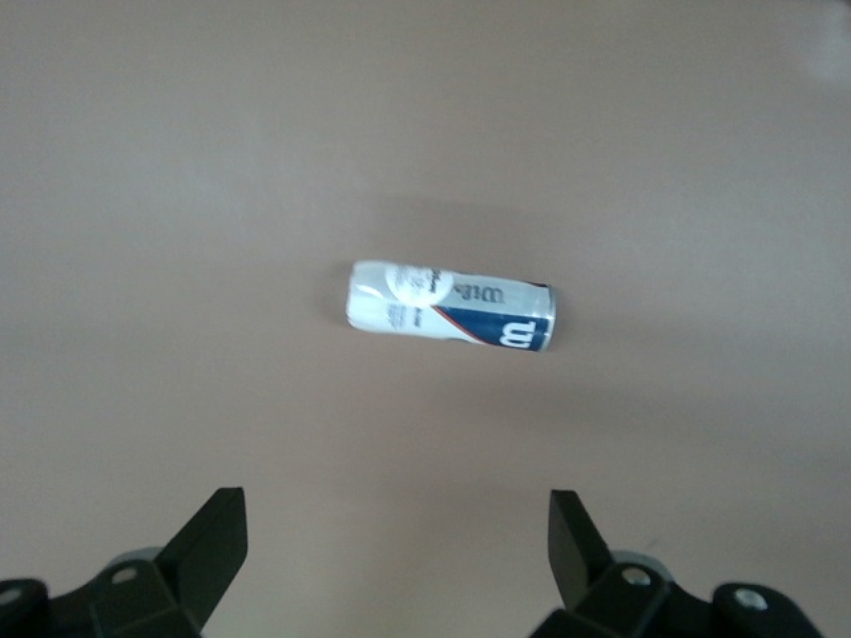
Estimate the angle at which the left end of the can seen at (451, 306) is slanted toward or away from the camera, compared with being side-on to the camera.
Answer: 4° toward the camera
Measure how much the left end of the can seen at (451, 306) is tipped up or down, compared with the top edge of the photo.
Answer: 8° up
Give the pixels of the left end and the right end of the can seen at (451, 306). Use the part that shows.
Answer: (348, 292) and (554, 321)
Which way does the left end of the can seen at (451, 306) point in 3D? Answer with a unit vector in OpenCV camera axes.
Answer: [-0.99, -0.14, -0.02]
